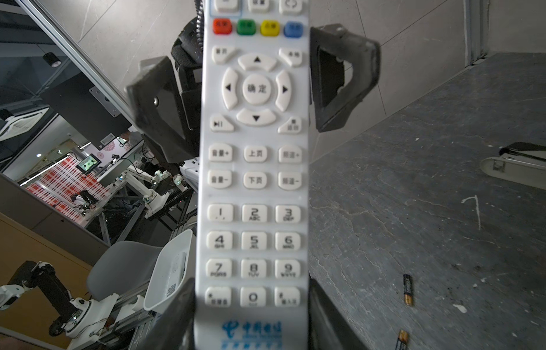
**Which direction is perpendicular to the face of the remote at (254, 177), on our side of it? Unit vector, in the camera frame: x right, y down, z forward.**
[0.15, -0.05, -0.99]

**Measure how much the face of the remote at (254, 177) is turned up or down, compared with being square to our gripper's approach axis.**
29° up

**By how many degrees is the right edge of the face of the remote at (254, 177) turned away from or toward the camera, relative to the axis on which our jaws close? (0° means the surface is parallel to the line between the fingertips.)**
2° away

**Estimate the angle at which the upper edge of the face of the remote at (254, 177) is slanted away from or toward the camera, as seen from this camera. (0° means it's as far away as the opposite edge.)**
2° away

